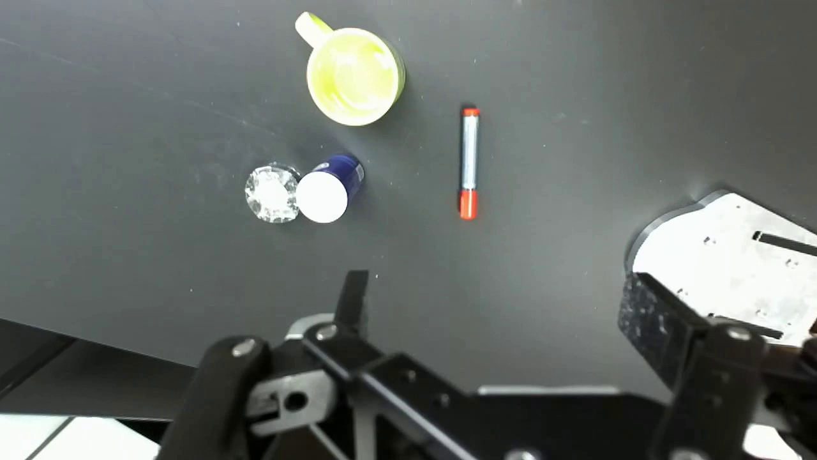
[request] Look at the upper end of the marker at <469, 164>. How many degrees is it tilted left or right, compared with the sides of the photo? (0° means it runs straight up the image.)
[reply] right by 2°
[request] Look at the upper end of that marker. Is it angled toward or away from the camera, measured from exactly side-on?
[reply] toward the camera
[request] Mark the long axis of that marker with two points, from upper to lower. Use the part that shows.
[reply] <471, 108> and <467, 219>
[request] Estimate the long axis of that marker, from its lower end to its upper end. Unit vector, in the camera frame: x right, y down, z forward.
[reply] [-0.02, -0.94, -0.35]
